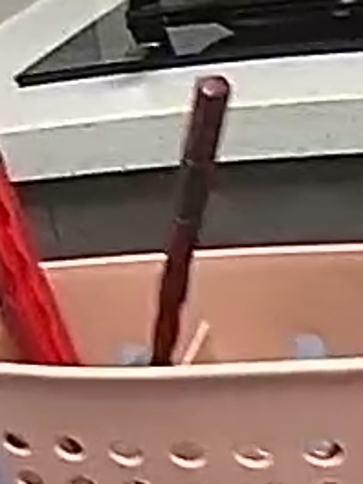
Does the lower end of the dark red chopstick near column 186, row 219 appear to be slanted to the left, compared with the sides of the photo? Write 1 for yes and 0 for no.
1
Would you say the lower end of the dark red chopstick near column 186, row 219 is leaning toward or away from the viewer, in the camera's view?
Away from the viewer.
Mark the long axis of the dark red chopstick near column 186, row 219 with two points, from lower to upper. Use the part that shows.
column 160, row 366 and column 217, row 74
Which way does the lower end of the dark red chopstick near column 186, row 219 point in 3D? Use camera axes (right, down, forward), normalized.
(-0.12, 0.70, 0.70)
